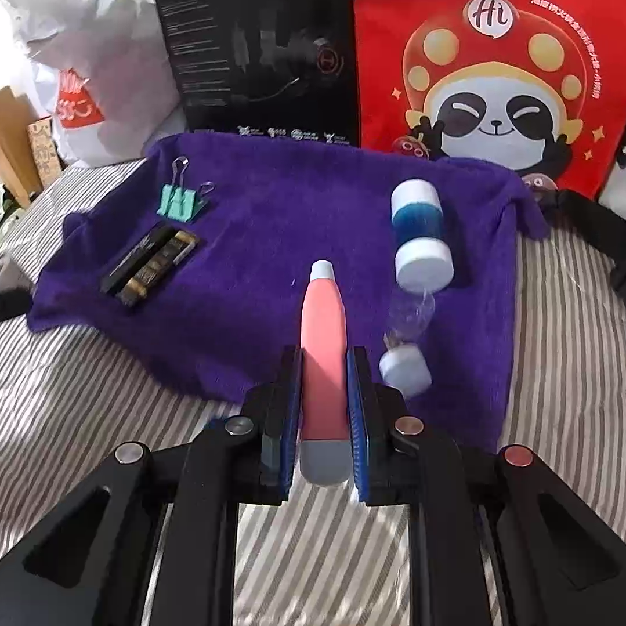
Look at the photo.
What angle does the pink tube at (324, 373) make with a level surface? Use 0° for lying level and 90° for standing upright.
5 degrees

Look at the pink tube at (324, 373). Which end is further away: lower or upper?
upper

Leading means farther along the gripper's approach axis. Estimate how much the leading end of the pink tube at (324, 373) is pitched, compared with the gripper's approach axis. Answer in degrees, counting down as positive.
-40

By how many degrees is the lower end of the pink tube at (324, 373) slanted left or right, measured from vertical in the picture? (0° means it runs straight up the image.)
0 degrees

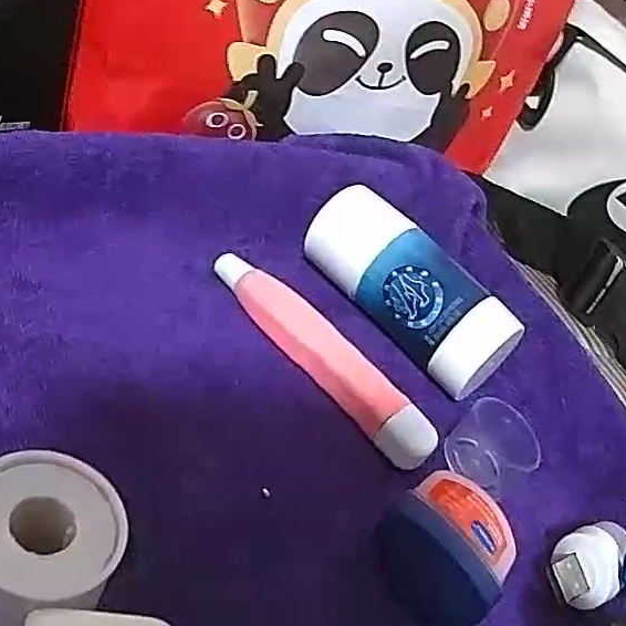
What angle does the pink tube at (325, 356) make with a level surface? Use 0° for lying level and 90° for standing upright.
3 degrees

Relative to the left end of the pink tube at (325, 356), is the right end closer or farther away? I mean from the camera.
closer

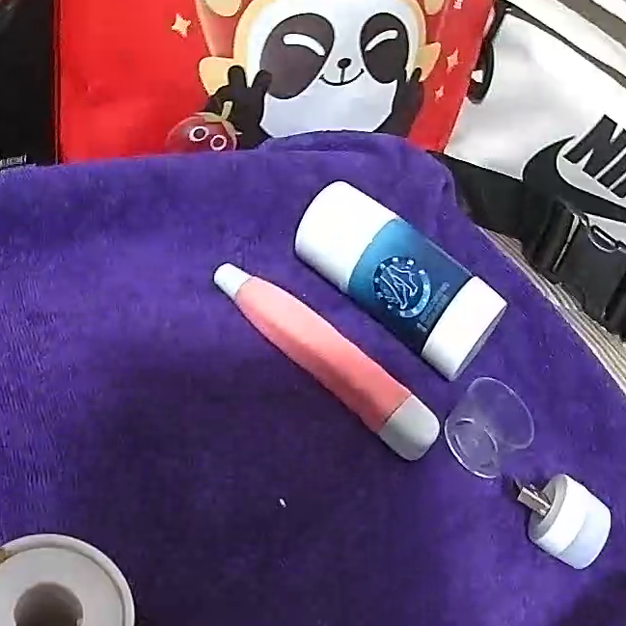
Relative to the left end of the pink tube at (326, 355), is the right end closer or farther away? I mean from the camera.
closer

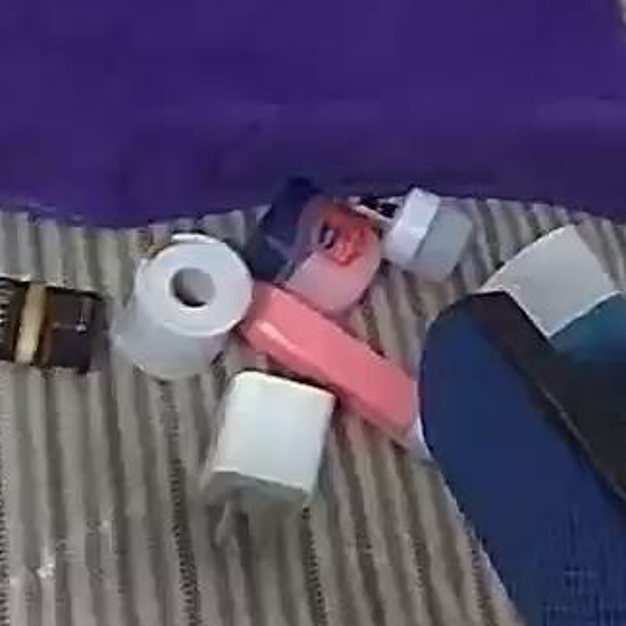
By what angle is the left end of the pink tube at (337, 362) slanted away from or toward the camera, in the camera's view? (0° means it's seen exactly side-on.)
2 degrees toward

